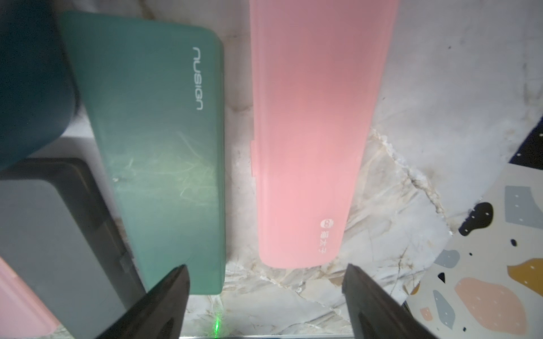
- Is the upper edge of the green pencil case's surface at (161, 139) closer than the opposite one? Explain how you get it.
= Normal (right, down, forward): (0.10, 0.51, -0.85)
Result: Yep.
